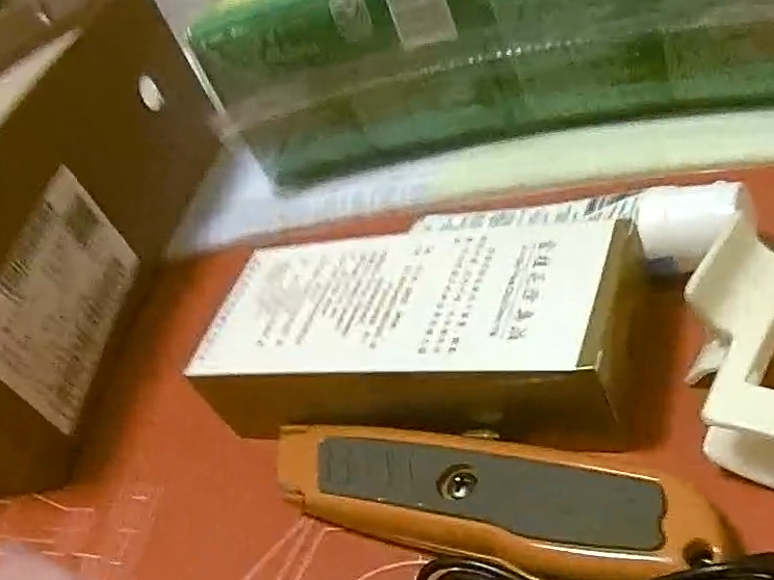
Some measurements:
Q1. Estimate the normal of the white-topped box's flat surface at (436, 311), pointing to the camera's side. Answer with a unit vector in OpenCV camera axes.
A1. x=-0.41, y=-0.69, z=-0.60

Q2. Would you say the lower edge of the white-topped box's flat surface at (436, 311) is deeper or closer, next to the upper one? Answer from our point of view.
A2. closer

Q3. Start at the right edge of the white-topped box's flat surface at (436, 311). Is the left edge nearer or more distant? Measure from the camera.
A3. more distant

